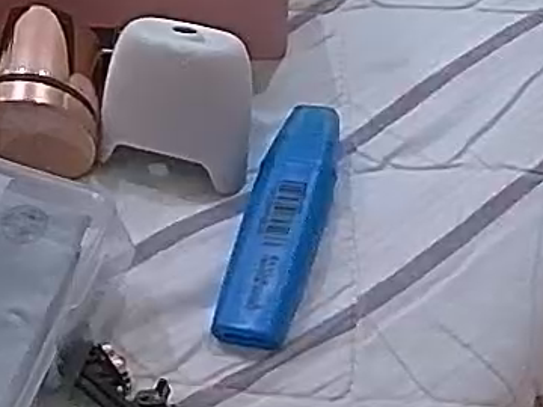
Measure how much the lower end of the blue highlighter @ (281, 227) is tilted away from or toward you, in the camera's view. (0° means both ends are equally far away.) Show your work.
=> Ends: lower (244, 349); upper (317, 104)
Axis, upper to lower (right, down, forward): (-0.24, 0.79, -0.57)
Result: Toward by 34 deg.
